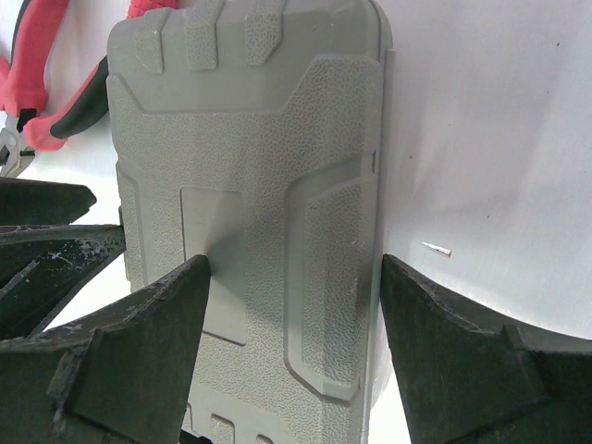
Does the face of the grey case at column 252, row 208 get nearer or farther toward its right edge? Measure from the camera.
nearer
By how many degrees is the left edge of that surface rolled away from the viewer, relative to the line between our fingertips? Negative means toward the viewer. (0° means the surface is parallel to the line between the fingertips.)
25
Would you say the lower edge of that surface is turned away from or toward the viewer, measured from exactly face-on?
away
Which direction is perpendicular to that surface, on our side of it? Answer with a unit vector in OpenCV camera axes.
x=-0.42, y=0.21, z=-0.88
